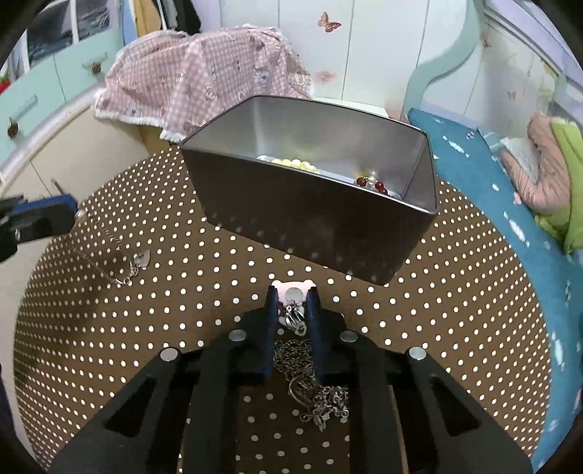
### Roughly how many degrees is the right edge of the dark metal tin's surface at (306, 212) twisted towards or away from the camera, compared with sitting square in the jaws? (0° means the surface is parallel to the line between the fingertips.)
23° towards.

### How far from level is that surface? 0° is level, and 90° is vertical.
90°.

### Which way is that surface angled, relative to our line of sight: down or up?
Down.

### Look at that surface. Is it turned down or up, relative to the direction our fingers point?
Down.

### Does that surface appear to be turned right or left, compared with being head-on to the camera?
Left.

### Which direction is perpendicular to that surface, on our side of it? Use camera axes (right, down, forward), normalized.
(-0.39, 0.74, -0.55)

